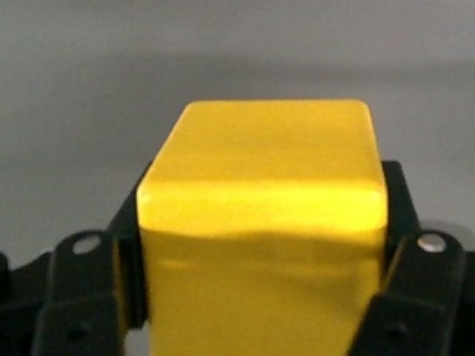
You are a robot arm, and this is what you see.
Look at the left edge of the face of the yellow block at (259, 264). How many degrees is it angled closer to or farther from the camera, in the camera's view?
3° farther from the camera
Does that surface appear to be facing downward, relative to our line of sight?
Yes
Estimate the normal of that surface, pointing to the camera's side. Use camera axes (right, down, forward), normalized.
(-0.09, 0.46, -0.88)
